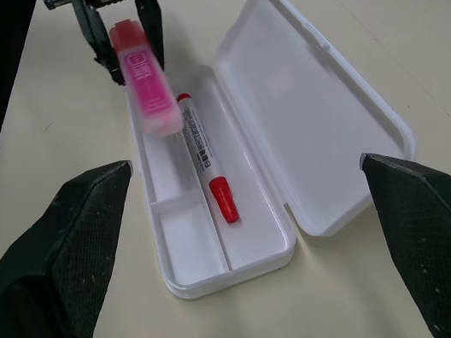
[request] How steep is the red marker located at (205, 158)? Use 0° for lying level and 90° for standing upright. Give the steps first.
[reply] Ends: lower (232, 222); upper (179, 95)
Axis, upper to lower (right, down, forward): (0.36, 0.78, -0.51)
Up: (-0.03, -0.56, -0.83)
Result: 2°
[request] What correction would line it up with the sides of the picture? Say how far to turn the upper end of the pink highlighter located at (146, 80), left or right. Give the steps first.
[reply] Ends: upper (119, 22); lower (171, 134)
Result: Turn it 25° right
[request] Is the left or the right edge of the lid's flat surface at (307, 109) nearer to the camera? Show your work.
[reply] Normal (right, down, forward): (-0.83, -0.06, -0.55)
Result: Right
